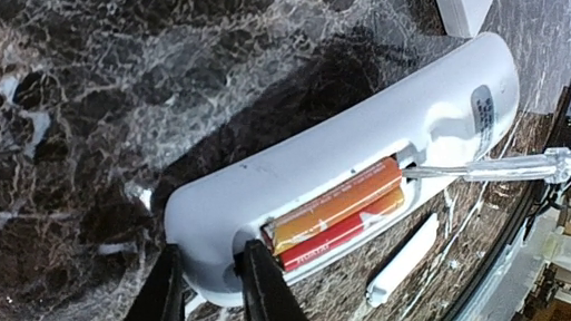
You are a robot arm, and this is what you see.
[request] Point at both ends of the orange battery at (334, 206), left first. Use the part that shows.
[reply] (267, 241) and (399, 166)
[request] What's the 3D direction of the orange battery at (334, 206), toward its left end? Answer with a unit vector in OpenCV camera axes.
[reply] (-0.87, 0.43, -0.25)
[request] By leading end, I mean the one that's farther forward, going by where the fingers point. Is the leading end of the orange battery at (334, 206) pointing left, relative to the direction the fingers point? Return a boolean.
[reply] False
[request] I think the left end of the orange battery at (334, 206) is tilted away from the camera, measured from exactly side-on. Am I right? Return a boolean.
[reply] False
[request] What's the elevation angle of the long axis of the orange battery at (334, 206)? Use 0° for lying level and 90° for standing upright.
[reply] 13 deg.
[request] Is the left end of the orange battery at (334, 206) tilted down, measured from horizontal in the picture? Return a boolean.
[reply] True
